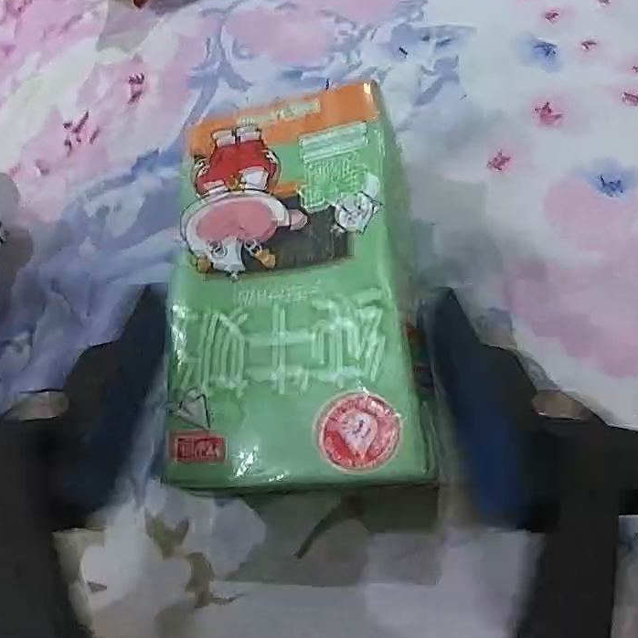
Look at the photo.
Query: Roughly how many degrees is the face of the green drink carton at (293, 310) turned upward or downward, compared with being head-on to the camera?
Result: up by 21°
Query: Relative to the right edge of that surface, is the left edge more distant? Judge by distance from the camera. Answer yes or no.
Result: yes
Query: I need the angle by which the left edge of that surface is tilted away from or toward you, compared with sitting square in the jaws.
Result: away by 19°
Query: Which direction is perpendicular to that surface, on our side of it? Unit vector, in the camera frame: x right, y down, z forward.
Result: [-0.29, -0.32, -0.90]
